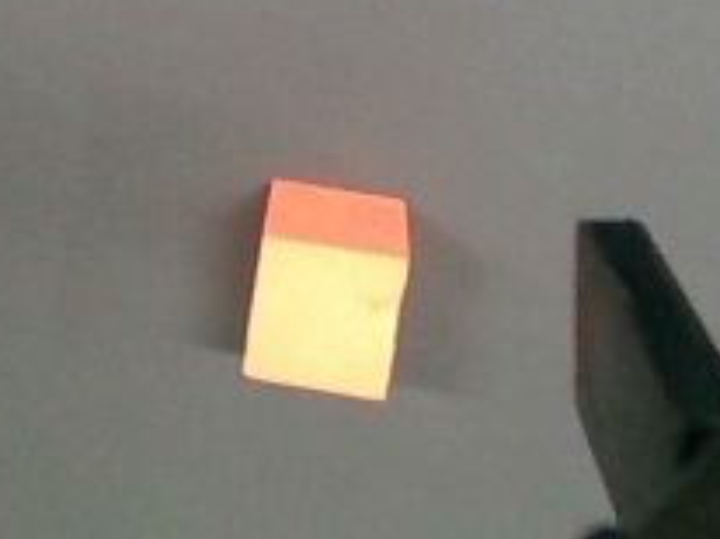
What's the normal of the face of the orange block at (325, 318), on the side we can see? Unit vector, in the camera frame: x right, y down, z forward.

(0.01, 0.42, -0.91)

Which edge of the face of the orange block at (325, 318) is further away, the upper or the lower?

lower

